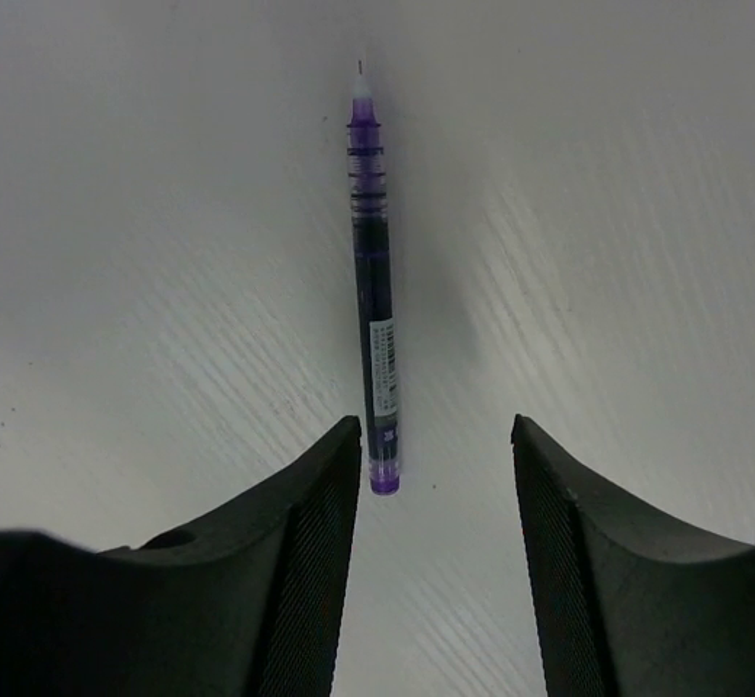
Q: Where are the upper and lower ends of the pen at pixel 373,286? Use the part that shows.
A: 360,61 and 386,494
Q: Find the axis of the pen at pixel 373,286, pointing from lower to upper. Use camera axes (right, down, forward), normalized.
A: (-0.06, -0.94, -0.34)
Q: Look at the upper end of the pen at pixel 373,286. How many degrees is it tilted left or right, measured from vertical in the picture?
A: 3° left.
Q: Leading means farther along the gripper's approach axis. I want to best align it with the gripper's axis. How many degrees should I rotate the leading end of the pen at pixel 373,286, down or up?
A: Turn it 61° down.
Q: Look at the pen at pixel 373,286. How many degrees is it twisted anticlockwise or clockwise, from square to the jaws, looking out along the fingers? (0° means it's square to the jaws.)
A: 1° anticlockwise.
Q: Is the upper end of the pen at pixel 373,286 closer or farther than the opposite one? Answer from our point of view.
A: Closer.
